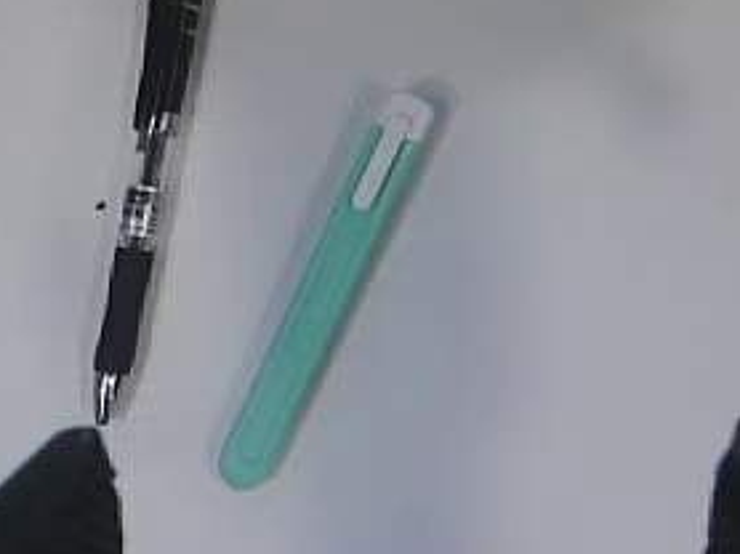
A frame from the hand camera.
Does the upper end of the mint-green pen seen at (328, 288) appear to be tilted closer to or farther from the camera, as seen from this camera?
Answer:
Closer
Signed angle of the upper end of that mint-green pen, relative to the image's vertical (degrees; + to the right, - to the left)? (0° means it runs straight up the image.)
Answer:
25
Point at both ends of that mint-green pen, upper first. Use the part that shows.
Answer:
(417, 96) and (236, 488)
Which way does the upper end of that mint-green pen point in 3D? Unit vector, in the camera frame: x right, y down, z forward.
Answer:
x=0.42, y=-0.90, z=-0.12
